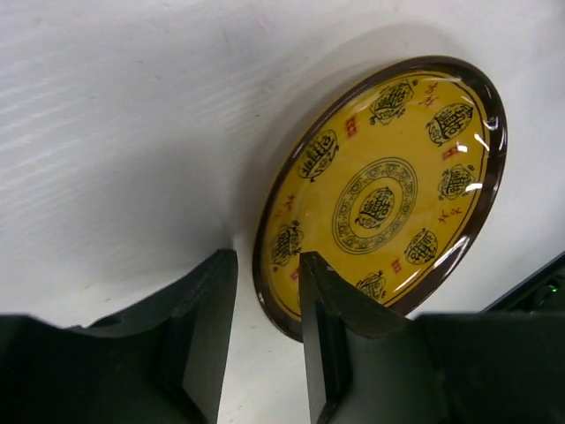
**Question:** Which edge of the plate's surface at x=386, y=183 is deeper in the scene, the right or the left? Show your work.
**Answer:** Normal (right, down, forward): [0.45, 0.46, -0.77]
Result: the right edge

